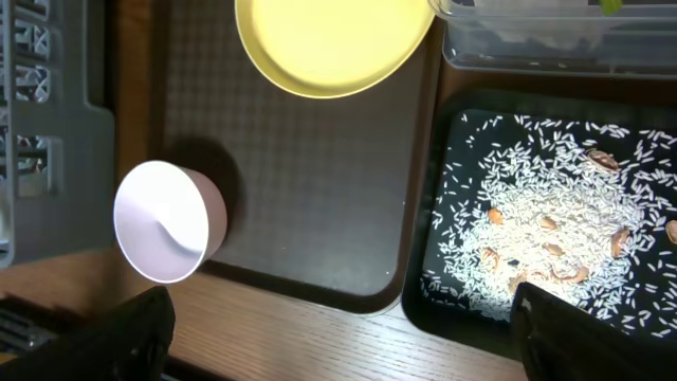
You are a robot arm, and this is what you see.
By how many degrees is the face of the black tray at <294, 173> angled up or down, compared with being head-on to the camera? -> down by 2 degrees
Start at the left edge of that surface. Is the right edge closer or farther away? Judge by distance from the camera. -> closer
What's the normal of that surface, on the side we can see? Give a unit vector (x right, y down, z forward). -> [-0.33, 0.07, -0.94]
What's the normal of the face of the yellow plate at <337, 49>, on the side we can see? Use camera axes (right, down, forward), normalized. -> [-0.31, 0.06, -0.95]
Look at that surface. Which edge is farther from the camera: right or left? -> left
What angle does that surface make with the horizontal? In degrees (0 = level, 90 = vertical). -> 1 degree
